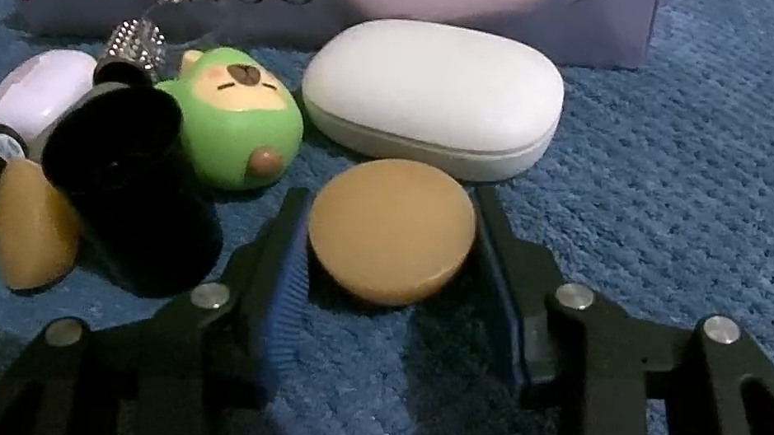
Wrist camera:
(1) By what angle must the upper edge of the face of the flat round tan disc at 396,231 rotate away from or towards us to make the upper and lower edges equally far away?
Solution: Turn it towards us by 29 degrees.
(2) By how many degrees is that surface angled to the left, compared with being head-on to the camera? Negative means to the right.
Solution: 7
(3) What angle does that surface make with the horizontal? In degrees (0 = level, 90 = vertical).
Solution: 9 degrees.
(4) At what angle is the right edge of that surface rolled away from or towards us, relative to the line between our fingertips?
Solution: Towards by 7 degrees.
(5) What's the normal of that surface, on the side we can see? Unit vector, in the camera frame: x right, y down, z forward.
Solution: (-0.12, -0.51, -0.85)
